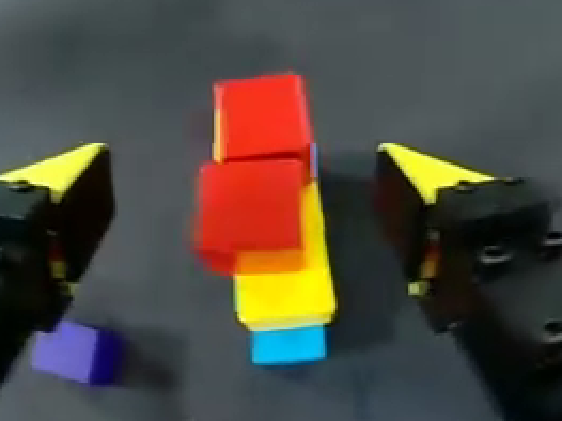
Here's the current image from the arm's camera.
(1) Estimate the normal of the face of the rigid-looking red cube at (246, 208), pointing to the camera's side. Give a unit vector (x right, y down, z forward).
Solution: (-0.08, -0.34, -0.94)
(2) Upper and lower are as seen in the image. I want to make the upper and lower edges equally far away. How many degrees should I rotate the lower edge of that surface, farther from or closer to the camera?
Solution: turn it farther from the camera by 20°
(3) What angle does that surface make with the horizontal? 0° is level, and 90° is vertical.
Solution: 2°
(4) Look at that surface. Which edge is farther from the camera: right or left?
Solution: the left edge
